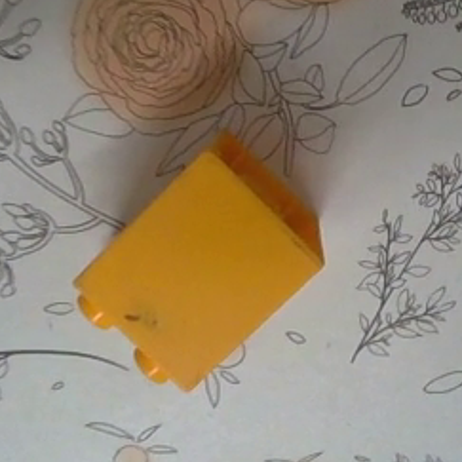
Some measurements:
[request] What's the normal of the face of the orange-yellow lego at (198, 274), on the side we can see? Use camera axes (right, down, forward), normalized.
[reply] (-0.09, 0.26, -0.96)
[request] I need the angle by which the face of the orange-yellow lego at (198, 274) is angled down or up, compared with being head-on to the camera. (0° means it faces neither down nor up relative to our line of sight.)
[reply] down by 19 deg
